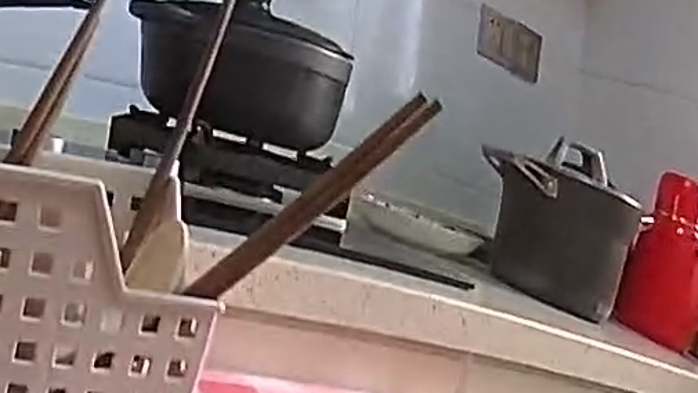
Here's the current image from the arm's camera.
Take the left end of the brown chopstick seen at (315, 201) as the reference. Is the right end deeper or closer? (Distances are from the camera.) Closer.
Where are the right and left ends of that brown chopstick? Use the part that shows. (434, 97) and (190, 303)
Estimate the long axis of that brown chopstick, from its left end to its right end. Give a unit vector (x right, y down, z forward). (0.78, -0.61, -0.13)
